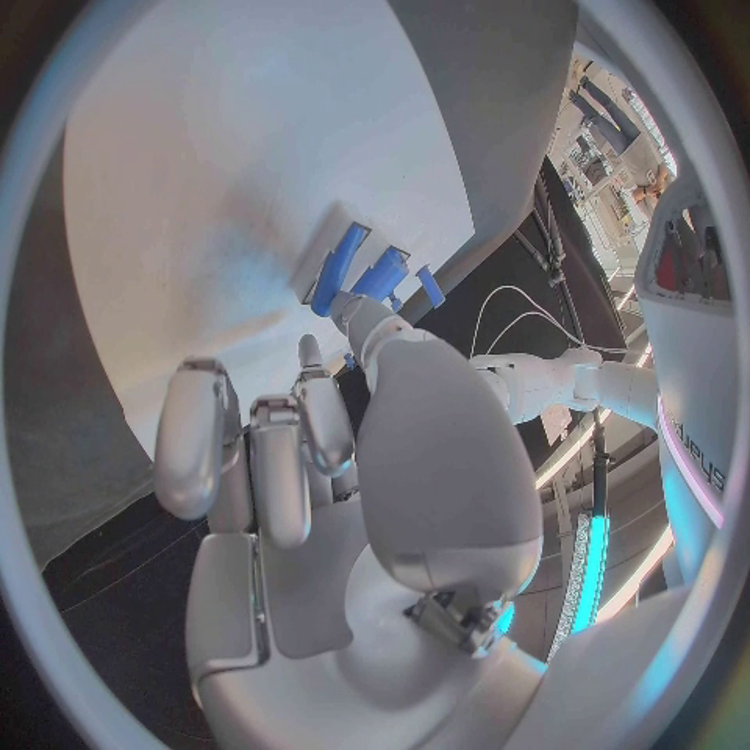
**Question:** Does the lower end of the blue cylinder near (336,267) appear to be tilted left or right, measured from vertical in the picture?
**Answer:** left

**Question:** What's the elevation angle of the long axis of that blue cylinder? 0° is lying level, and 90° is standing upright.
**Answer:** 7 deg

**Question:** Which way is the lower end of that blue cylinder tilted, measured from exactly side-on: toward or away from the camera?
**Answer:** away

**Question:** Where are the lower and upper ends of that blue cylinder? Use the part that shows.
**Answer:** (313,310) and (360,223)

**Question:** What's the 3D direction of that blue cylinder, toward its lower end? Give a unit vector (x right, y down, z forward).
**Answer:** x=-0.60, y=0.57, z=0.56

